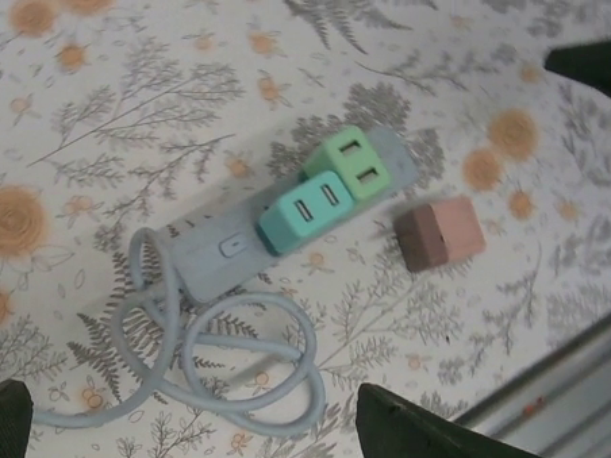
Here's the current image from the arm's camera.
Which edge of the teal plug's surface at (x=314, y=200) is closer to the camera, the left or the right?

The left edge

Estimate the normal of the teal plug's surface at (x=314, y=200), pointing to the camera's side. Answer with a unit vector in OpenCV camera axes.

x=0.35, y=-0.24, z=-0.90

